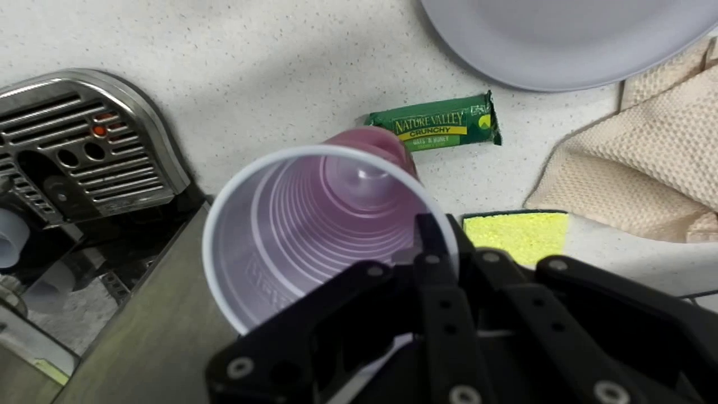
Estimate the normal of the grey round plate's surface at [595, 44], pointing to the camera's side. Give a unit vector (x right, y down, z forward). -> x=-0.10, y=0.53, z=-0.84
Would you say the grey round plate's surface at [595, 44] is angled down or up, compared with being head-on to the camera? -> Down
